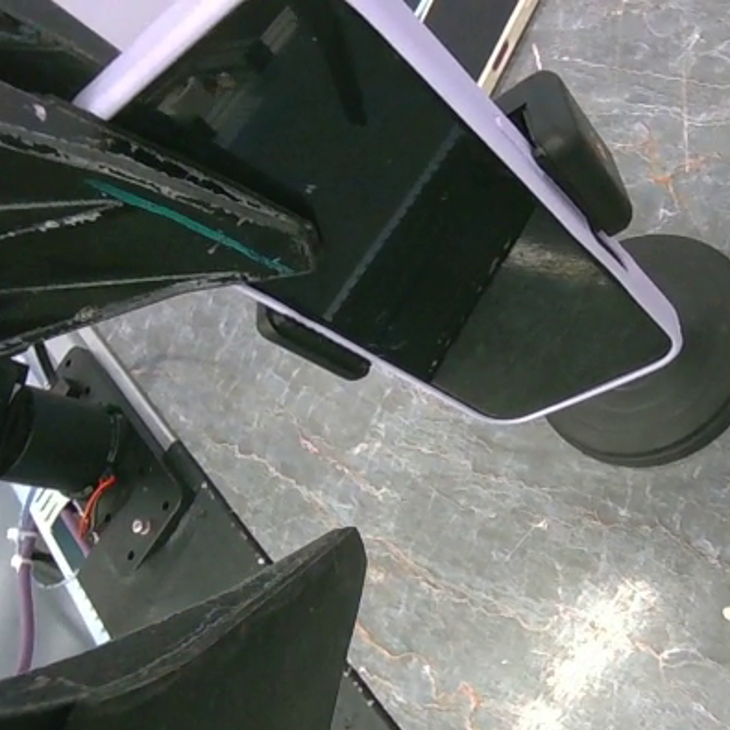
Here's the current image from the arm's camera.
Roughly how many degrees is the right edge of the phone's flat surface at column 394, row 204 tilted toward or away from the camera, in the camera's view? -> 2° away from the camera
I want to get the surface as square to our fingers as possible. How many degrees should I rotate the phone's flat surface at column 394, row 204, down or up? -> Turn it 14° up
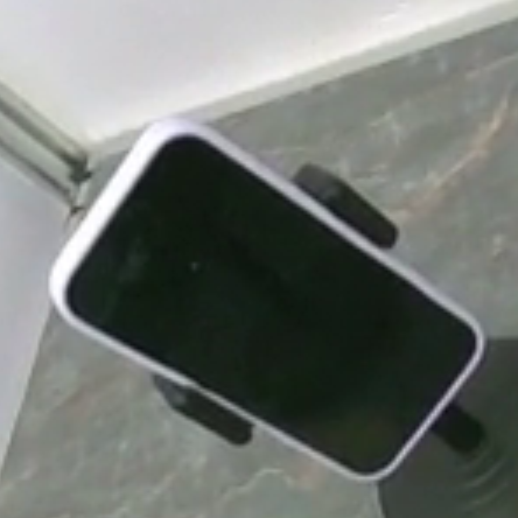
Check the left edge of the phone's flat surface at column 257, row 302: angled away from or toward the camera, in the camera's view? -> Toward the camera
